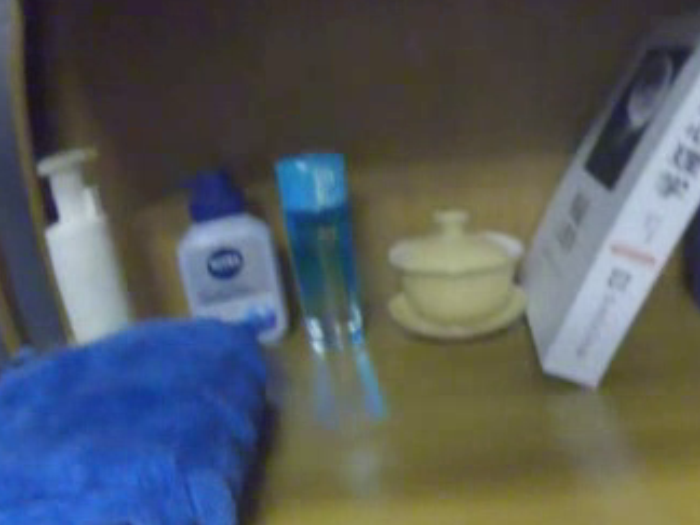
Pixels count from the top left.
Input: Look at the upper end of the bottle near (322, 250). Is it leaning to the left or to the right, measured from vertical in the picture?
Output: Left.
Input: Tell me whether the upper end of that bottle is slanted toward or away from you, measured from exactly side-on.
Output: Toward.
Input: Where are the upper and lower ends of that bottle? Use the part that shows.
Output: (310, 152) and (339, 348)
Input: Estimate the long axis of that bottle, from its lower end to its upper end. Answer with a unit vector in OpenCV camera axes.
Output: x=-0.13, y=-0.92, z=-0.37
